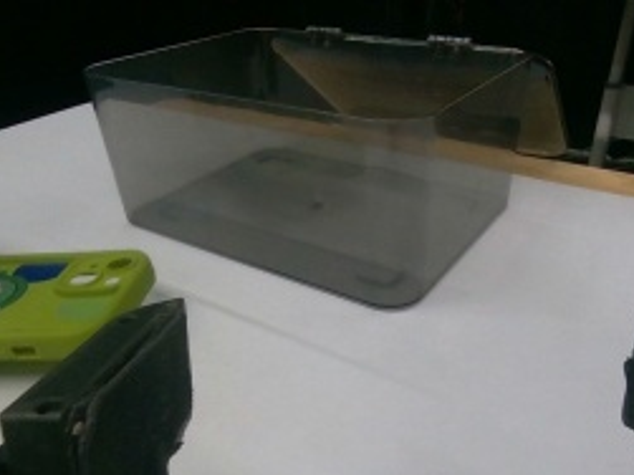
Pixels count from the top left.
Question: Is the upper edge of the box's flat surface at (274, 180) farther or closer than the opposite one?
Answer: Closer

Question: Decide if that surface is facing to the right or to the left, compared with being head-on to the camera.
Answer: To the left

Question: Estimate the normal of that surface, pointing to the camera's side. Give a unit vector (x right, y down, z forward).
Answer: (-0.58, 0.42, -0.70)

